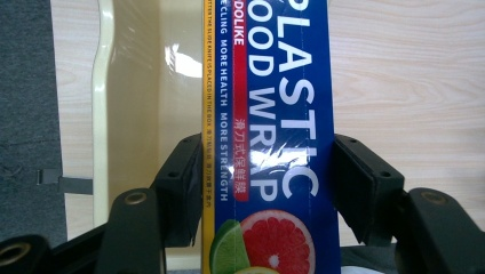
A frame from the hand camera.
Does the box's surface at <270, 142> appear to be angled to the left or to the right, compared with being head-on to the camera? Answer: Right
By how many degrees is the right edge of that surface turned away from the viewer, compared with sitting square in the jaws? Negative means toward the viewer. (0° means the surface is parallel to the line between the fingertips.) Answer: 7
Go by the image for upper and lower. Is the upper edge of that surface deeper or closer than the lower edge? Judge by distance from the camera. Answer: Deeper
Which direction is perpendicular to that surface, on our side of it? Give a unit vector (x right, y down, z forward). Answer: [0.12, -0.16, -0.98]
